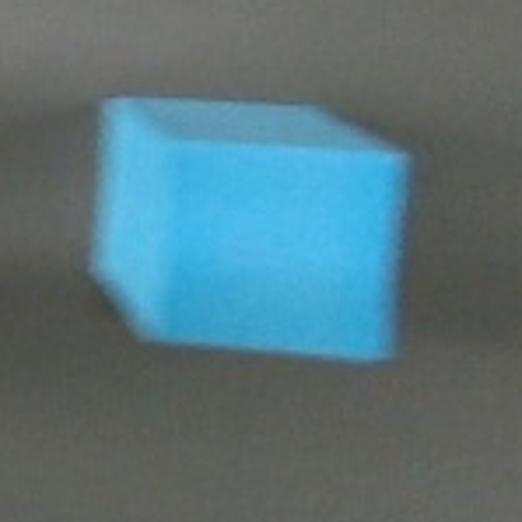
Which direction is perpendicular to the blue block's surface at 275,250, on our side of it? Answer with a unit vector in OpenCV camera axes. x=0.28, y=0.23, z=-0.93
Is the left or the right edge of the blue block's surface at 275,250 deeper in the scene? the right edge
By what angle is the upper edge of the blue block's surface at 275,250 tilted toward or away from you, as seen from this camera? toward me by 14°
